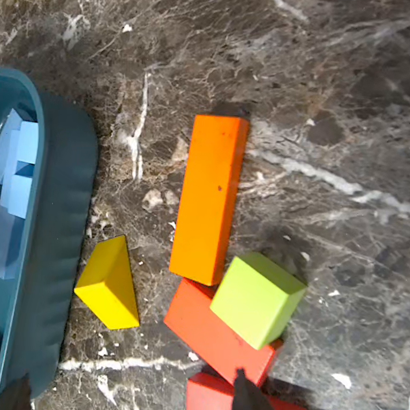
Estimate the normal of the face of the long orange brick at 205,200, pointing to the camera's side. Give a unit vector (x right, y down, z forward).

(-0.48, -0.03, -0.88)

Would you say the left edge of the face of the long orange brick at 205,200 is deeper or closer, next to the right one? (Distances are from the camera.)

Deeper.

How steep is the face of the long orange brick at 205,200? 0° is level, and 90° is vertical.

1°.

